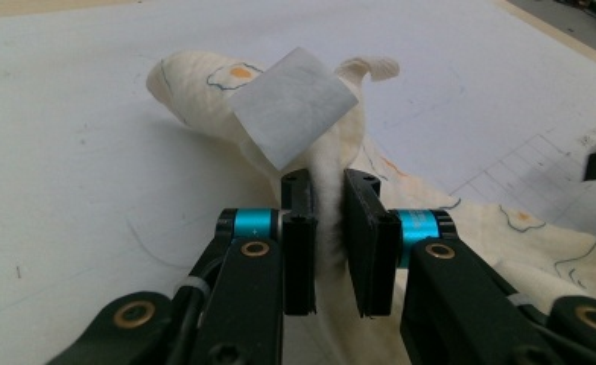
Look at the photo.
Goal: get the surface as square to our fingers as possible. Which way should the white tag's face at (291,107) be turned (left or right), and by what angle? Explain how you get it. Normal (right, down, forward): [-0.19, -0.15, -0.97]
Fingers: [-0.01, -0.30, 0.95]
Result: turn it right by 13°
